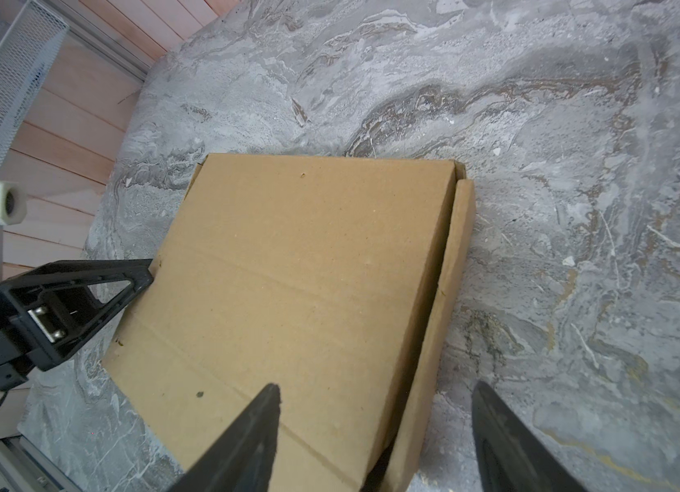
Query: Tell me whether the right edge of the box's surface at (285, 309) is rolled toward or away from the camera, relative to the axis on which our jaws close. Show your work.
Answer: Normal (right, down, forward): [-0.55, -0.31, -0.77]
Line between the fingertips: [0.99, 0.00, -0.11]
Result: Toward
